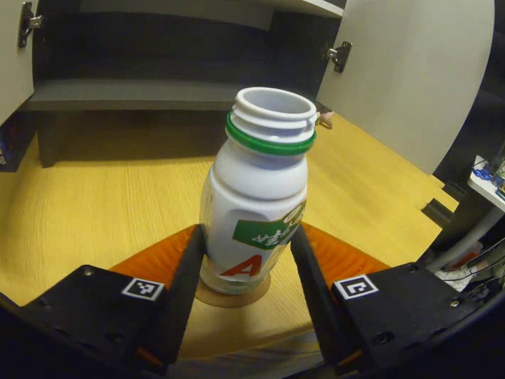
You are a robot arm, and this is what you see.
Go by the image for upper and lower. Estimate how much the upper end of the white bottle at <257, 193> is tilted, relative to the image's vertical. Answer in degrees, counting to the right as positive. 13
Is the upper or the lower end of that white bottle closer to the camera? the upper end
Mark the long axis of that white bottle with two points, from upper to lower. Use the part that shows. <278, 89> and <231, 294>
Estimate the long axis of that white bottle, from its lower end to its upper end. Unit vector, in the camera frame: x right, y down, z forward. (0.15, -0.81, -0.56)
